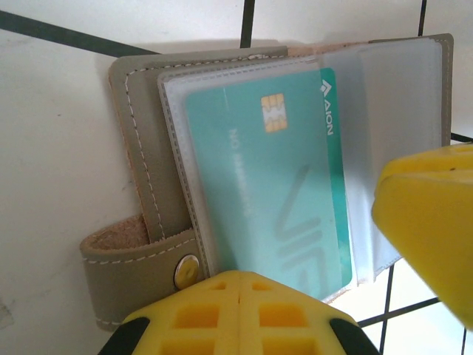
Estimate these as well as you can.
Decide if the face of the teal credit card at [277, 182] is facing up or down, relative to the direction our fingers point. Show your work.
Normal (right, down, forward): (0.48, 0.12, -0.87)
Fingers: (0.00, -0.44, 0.90)
Result: up

